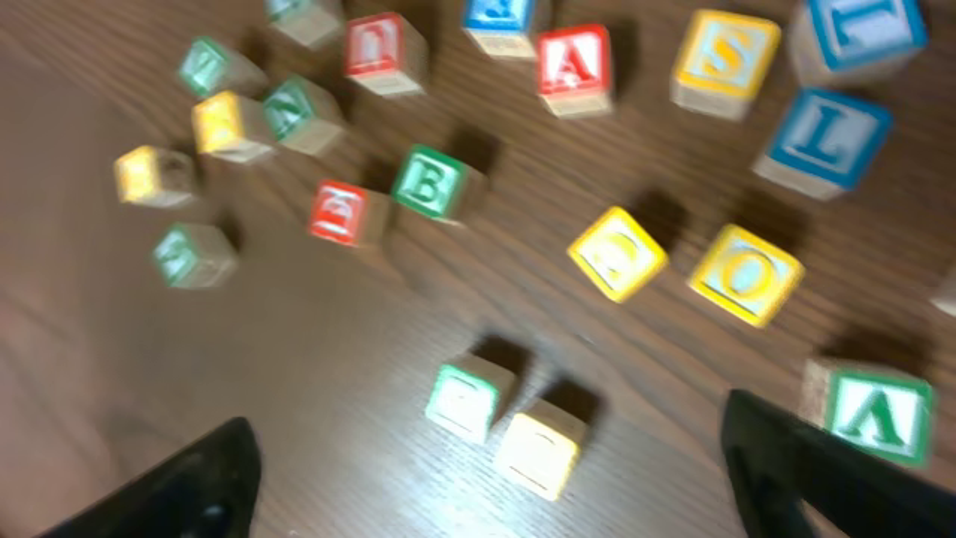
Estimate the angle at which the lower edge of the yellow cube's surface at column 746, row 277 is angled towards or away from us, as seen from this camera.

0 deg

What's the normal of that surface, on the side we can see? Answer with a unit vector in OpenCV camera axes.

(-0.38, -0.01, -0.92)

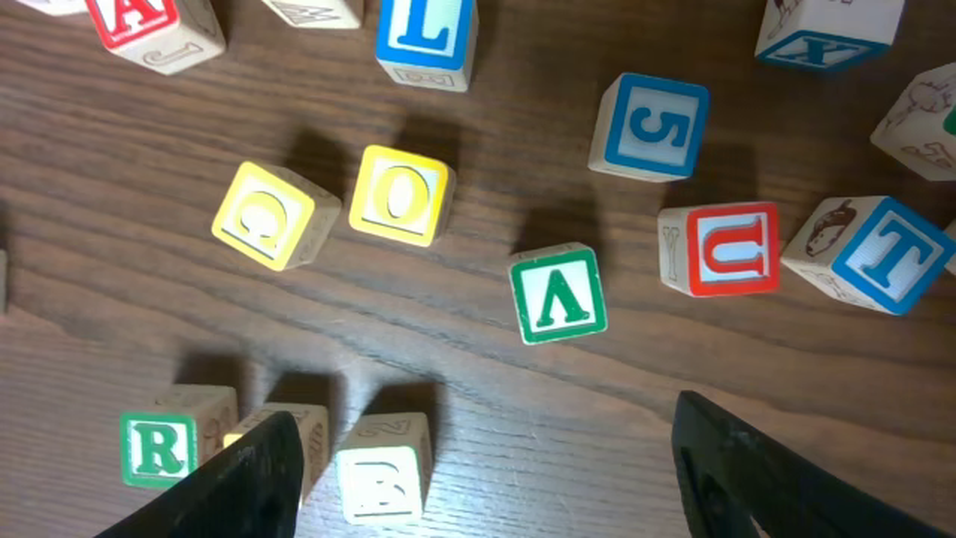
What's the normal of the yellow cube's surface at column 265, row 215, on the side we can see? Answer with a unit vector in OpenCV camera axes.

(-0.05, 0.15, -0.99)

